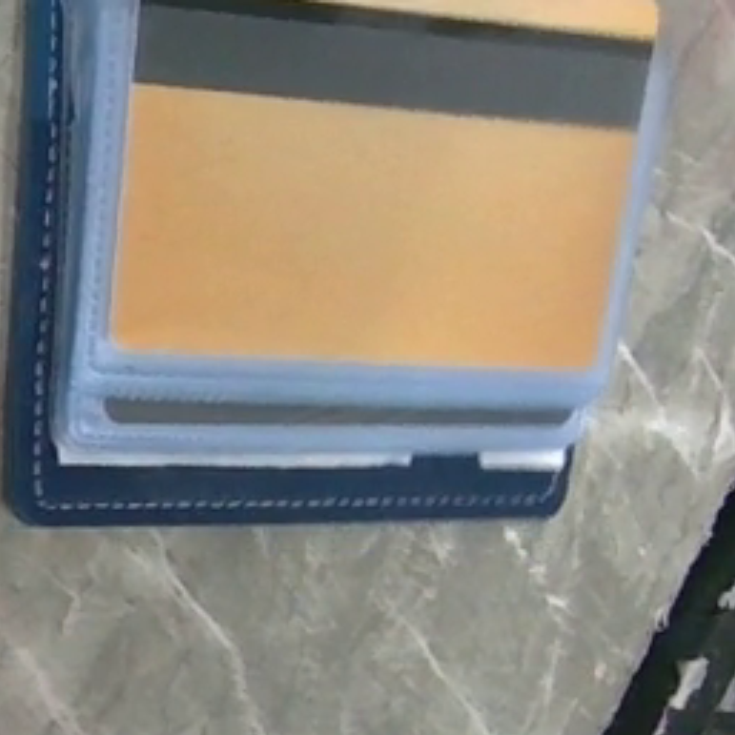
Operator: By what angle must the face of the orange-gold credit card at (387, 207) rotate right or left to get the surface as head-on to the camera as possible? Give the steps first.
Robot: Normal (right, down, forward): x=0.63, y=0.03, z=-0.78
Result: turn it left by 39°
